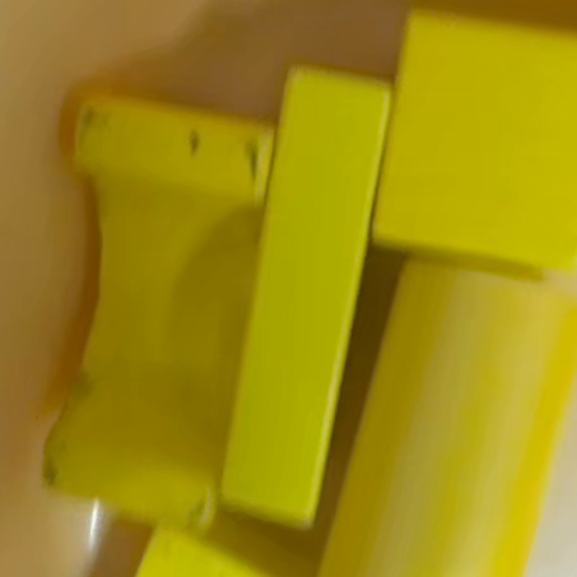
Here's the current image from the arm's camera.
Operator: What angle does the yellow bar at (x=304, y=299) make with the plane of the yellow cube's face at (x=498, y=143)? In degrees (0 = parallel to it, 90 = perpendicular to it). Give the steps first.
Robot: Ends: upper (x=345, y=73); lower (x=265, y=520)
Axis, lower to upper (right, down, forward): (0.18, -0.97, -0.17)
Other normal: (-0.15, 0.11, -0.98)
Result: 2 degrees
